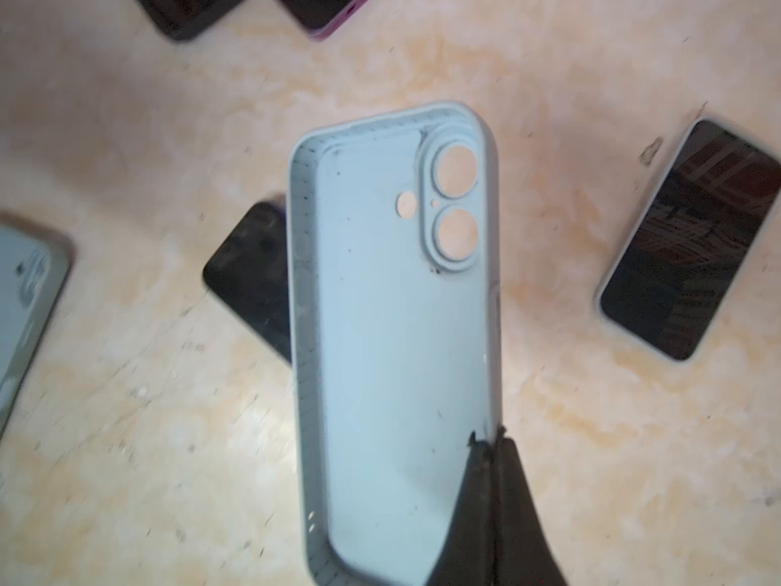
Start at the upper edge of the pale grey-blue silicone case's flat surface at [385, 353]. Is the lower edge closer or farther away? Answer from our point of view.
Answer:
farther away
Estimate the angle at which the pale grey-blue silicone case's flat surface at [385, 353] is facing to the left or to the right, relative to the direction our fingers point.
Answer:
21 degrees to the left
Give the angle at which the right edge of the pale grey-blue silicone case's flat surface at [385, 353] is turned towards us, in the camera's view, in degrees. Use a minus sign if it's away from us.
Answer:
37
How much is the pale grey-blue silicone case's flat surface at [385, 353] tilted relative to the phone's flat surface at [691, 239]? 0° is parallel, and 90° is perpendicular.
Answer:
19 degrees
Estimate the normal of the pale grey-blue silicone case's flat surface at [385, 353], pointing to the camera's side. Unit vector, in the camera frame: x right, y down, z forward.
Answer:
x=-0.58, y=0.10, z=-0.81
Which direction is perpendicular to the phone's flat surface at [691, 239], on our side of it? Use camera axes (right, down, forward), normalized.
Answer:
x=-0.31, y=-0.02, z=-0.95
